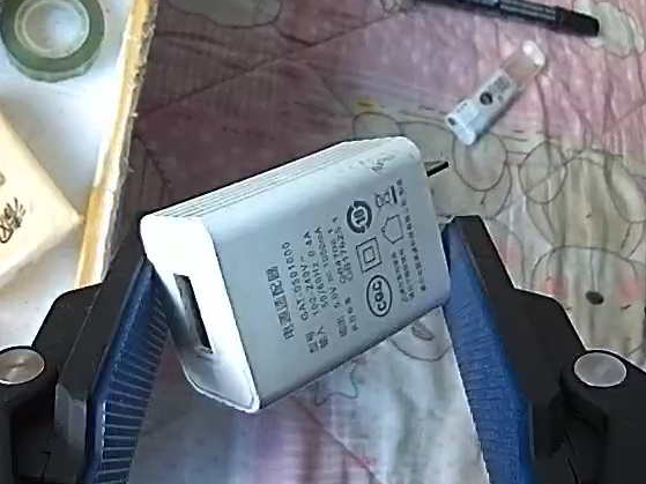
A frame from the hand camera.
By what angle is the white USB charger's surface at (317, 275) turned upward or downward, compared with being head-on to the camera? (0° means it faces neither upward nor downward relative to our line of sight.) down by 3 deg
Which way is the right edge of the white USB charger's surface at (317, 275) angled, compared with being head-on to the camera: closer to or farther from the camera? farther
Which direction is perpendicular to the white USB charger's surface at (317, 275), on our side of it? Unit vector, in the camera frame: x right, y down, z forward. x=0.60, y=0.01, z=-0.80
